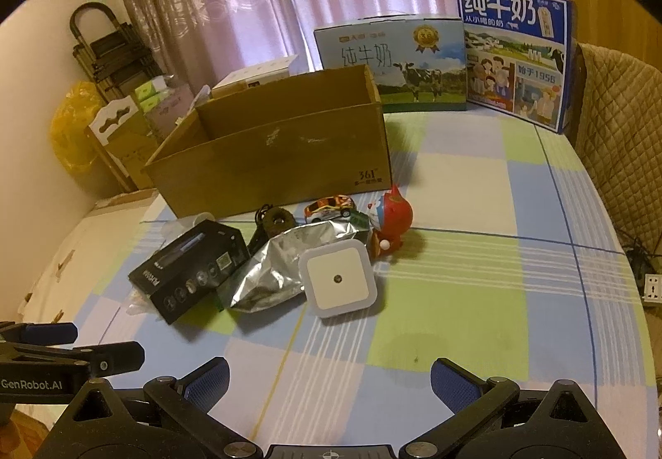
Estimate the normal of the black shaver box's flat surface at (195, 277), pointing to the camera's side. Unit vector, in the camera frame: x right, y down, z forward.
[0.77, 0.18, -0.61]

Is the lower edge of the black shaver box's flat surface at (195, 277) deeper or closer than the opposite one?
Deeper

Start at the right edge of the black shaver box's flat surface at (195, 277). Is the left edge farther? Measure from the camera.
No

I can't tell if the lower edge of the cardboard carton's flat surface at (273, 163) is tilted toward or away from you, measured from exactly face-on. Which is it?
Away

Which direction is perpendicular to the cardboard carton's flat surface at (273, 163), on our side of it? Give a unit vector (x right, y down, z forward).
[-0.01, 0.71, -0.71]

